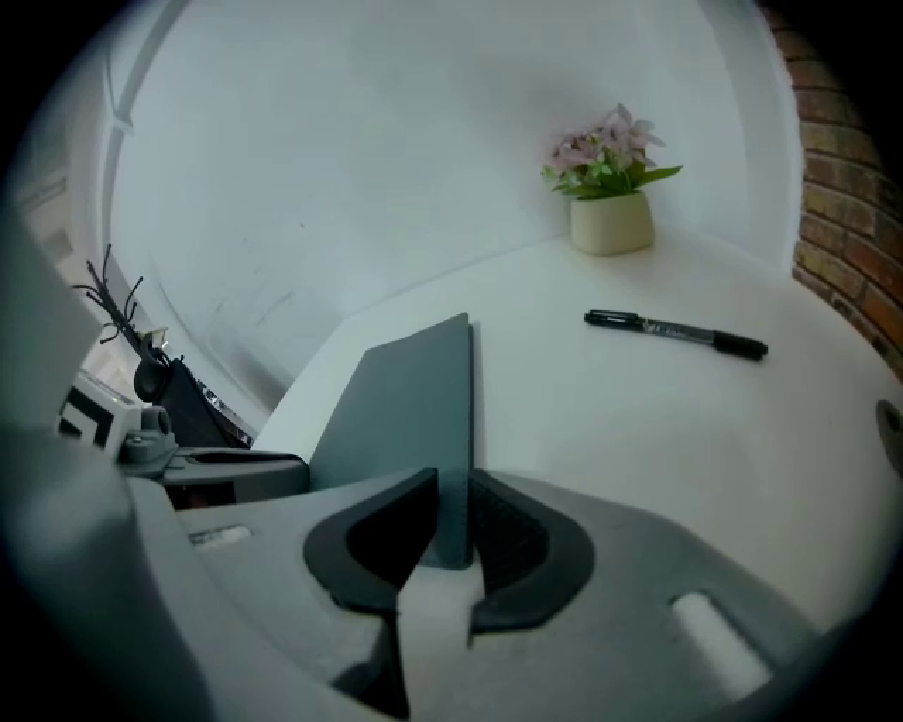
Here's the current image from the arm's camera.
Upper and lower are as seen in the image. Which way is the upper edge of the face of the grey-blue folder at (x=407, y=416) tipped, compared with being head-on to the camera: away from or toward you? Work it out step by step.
Normal (right, down, forward): (-0.42, -0.69, -0.59)
Result: Away from me.
